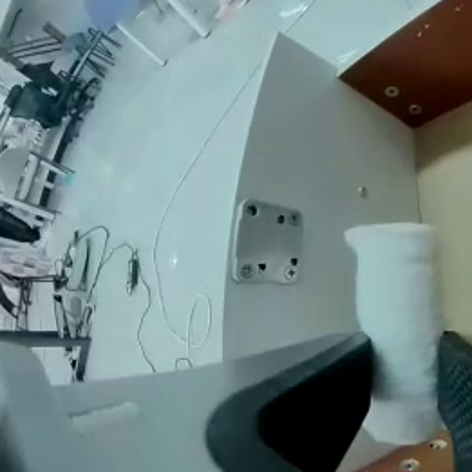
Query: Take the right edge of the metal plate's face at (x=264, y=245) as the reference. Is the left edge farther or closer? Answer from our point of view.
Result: closer
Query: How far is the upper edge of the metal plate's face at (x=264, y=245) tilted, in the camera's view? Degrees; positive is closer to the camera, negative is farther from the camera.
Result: -6
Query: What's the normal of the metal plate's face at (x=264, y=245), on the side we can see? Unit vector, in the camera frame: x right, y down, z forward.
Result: (0.32, -0.12, -0.94)
